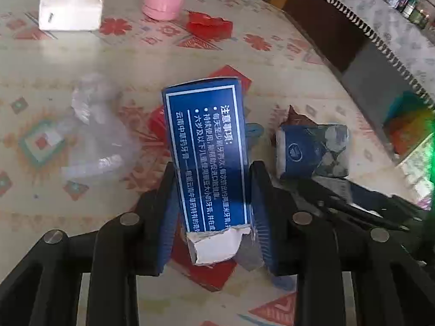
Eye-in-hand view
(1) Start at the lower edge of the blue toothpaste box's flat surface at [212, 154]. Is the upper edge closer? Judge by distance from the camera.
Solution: yes
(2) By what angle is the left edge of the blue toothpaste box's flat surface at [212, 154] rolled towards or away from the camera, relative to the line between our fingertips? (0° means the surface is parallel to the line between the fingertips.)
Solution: towards the camera by 3 degrees
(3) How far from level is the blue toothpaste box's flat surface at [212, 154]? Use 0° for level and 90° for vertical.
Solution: 53 degrees
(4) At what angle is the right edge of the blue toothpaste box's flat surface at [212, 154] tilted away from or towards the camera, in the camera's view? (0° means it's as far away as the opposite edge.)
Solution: away from the camera by 3 degrees
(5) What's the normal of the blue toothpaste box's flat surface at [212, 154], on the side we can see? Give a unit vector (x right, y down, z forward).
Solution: (0.06, 0.34, -0.94)
